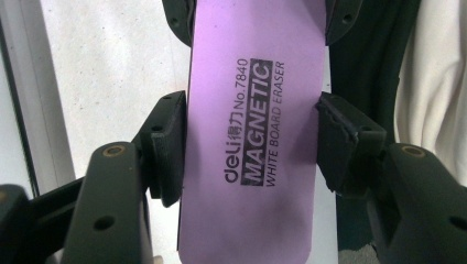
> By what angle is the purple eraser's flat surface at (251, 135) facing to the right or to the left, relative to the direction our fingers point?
Right by 4°
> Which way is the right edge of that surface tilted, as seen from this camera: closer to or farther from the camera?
Farther
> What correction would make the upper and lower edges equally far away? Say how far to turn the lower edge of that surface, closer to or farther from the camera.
Turn it closer to the camera by 4°
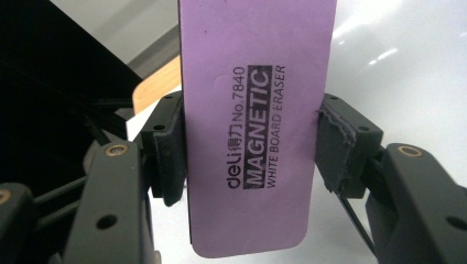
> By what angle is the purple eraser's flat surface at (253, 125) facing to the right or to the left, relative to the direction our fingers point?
Right by 6°
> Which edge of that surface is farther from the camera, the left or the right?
Right
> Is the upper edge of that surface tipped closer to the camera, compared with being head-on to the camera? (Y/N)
Y
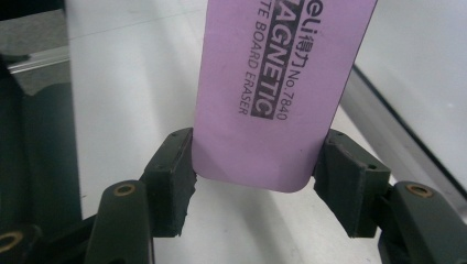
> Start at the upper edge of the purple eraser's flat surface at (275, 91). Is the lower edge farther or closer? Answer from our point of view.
Farther
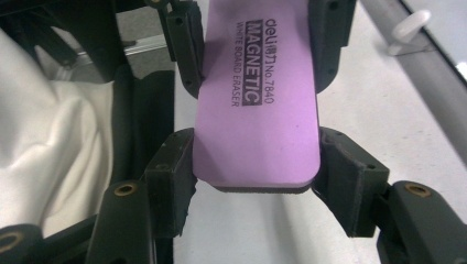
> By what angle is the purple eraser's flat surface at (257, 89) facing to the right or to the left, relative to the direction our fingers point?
Left by 14°
